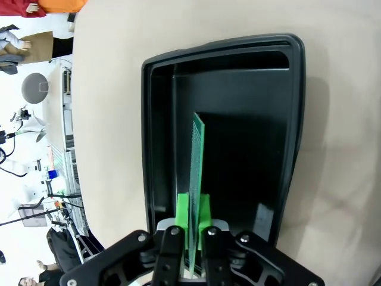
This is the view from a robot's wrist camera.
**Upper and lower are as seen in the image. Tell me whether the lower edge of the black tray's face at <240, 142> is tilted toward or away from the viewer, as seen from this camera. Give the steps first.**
Normal (right, down, forward): [-0.70, 0.13, -0.70]
Result: Away

